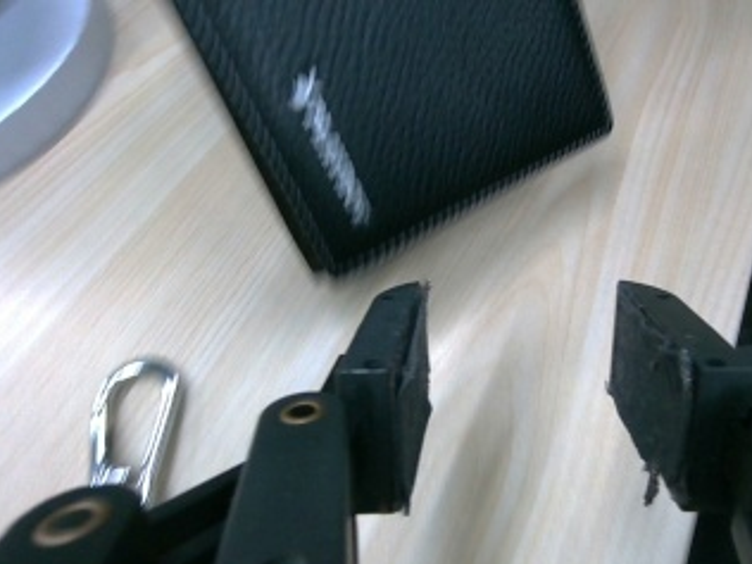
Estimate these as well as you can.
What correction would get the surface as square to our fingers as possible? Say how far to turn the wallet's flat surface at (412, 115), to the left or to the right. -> Turn it to the left by 29°.
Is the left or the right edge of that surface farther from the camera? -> The right edge.
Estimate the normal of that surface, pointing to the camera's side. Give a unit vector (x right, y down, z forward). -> (0.29, 0.15, -0.94)
